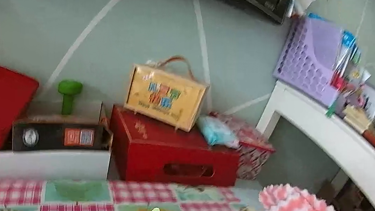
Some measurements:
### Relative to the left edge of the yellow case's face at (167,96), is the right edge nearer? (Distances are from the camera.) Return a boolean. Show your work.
Normal (right, down, forward): x=-0.21, y=0.17, z=-0.96
Result: True

